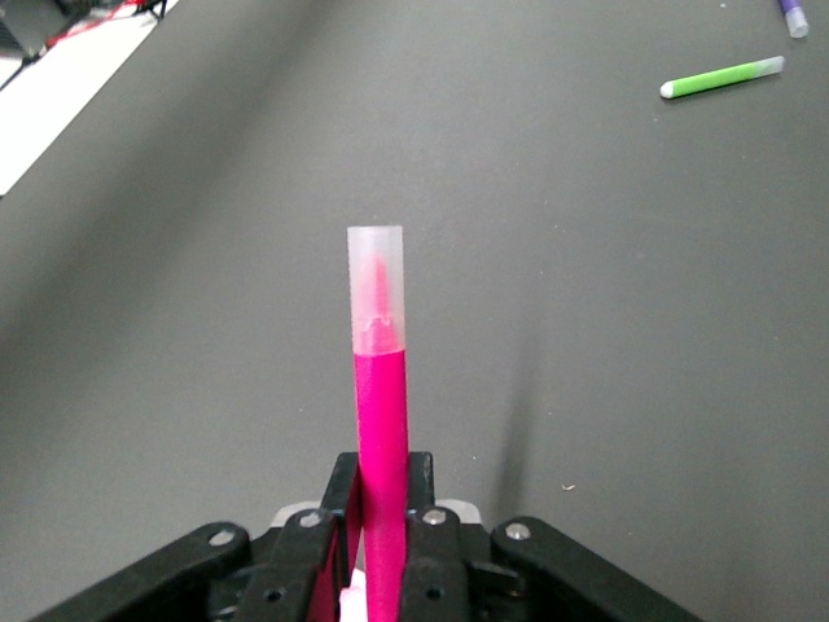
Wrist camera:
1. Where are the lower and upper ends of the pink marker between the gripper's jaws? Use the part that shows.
387,621 and 375,227
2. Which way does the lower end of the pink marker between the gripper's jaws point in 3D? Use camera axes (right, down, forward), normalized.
(0.03, 1.00, -0.01)
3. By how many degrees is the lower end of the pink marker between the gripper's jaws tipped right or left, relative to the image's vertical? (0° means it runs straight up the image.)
2° right
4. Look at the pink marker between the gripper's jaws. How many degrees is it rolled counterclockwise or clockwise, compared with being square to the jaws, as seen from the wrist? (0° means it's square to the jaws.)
1° counterclockwise
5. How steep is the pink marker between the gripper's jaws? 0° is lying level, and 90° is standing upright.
31°
